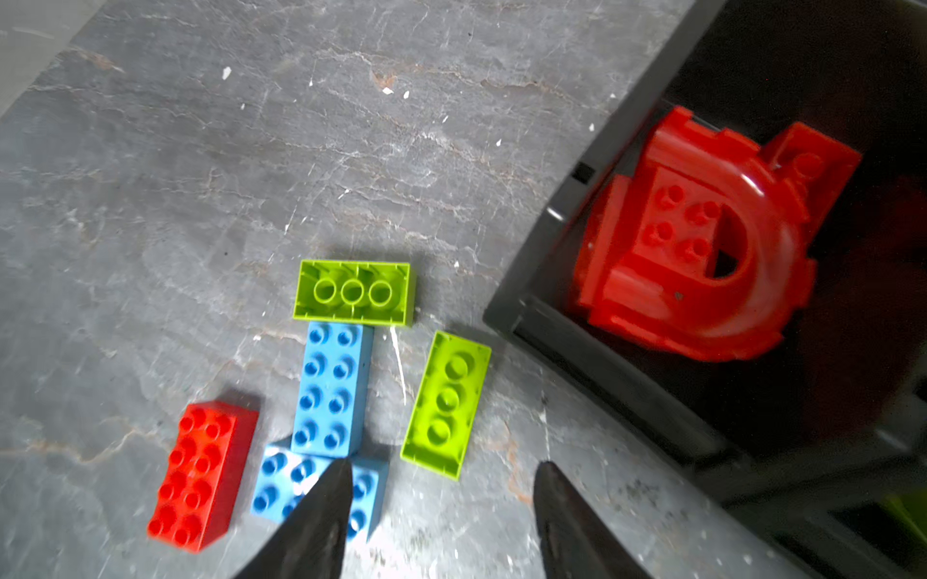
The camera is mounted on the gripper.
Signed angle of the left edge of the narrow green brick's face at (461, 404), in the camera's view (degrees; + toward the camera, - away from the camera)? -6
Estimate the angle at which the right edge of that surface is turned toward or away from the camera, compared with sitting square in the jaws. toward by 10°
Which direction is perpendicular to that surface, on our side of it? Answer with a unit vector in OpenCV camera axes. x=-0.11, y=-0.19, z=-0.98
